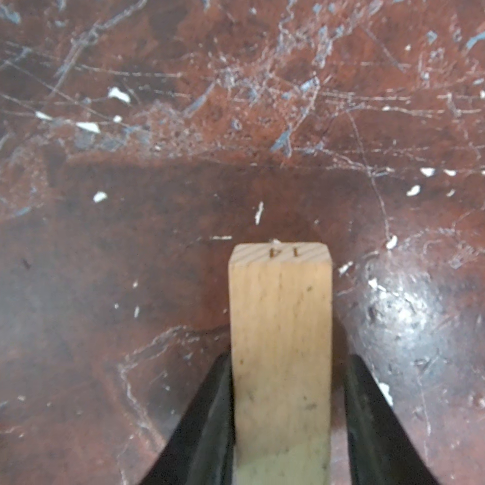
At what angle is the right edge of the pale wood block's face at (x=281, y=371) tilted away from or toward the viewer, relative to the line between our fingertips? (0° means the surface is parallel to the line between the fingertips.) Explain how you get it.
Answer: Normal (right, down, forward): x=-0.12, y=0.30, z=-0.95
Line between the fingertips: x=0.99, y=0.01, z=-0.14
Result: away by 1°
